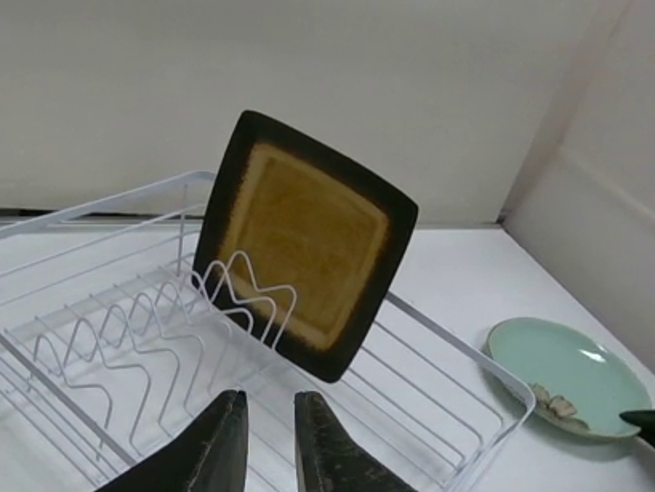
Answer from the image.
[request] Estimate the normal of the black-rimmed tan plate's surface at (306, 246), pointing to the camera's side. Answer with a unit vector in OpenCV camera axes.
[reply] (-0.51, 0.17, -0.85)
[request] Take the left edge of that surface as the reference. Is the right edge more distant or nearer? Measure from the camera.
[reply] Nearer.
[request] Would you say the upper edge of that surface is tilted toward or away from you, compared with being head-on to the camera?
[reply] Toward.
